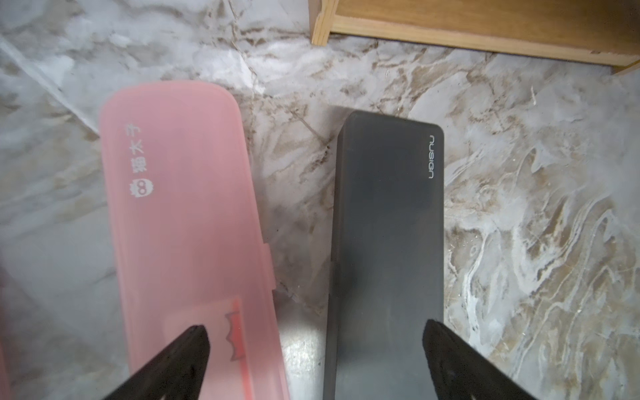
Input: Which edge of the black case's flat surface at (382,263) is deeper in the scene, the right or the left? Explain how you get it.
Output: Normal (right, down, forward): (0.19, -0.13, -0.97)
Result: right
